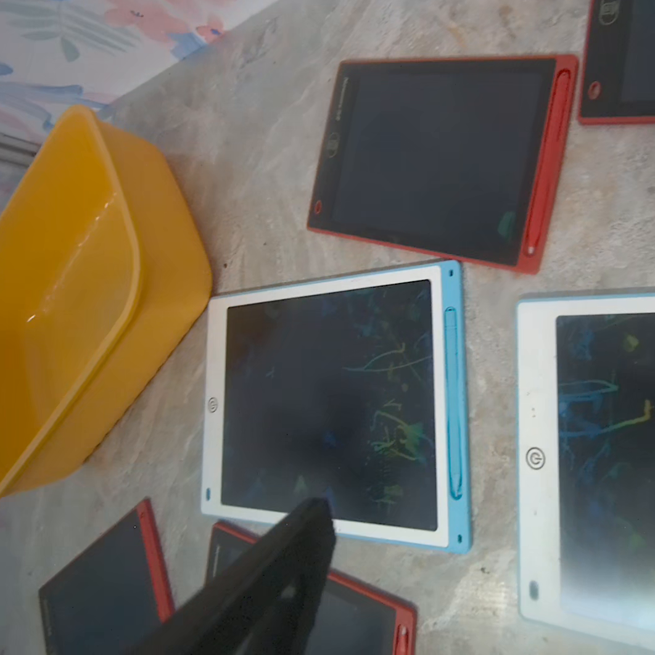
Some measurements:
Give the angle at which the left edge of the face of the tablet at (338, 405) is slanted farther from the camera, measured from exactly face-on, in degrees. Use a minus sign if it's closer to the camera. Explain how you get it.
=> Normal (right, down, forward): x=-0.74, y=-0.02, z=-0.68
Result: 46
